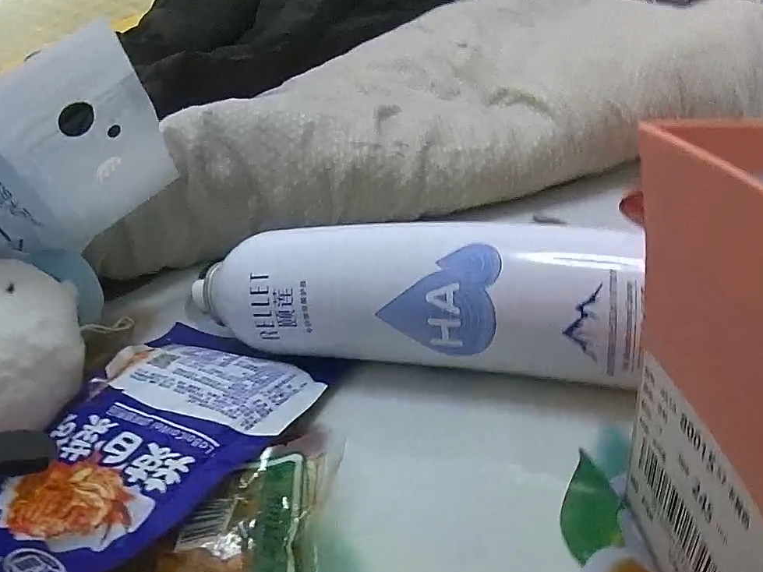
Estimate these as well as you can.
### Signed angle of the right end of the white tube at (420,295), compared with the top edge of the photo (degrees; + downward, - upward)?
2

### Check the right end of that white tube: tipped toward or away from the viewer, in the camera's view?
Toward the viewer

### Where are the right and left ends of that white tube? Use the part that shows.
(644,314) and (192,298)

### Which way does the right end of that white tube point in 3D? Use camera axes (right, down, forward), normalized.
[0.94, -0.01, -0.34]

